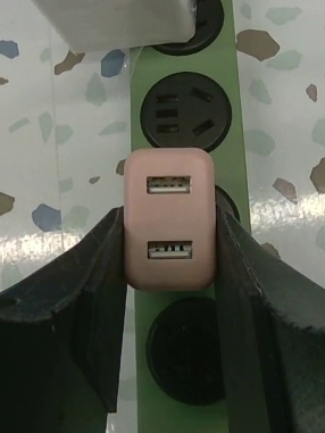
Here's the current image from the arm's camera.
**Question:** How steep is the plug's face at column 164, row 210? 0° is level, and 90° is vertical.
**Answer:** 4°

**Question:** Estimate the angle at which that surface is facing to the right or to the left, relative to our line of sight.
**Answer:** left by 3°

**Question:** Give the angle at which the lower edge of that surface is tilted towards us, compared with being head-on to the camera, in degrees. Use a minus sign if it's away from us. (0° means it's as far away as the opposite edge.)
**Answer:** 5

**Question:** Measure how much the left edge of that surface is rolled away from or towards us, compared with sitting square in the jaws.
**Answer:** away by 2°

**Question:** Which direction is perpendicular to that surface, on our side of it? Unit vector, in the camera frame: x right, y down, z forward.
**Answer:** [-0.06, -0.08, -0.99]

